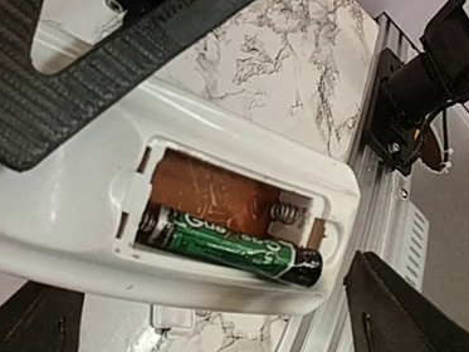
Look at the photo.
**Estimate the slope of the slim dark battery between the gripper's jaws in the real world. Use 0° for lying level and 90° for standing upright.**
1°

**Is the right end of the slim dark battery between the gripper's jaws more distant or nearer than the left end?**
More distant

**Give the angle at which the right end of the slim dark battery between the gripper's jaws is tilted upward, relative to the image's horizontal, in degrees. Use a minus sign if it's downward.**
-16

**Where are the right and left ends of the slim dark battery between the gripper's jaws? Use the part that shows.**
[321, 272] and [142, 219]

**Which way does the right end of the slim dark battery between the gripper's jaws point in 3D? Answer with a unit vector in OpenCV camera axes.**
[0.80, 0.33, 0.50]

